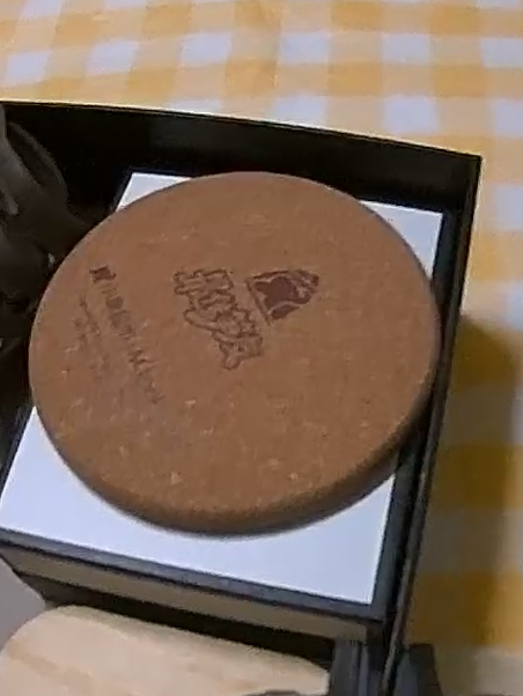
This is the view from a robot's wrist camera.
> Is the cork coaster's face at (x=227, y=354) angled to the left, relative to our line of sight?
yes
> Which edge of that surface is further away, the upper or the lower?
upper
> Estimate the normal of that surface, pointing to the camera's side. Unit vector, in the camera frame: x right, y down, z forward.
(-0.09, -0.52, -0.85)
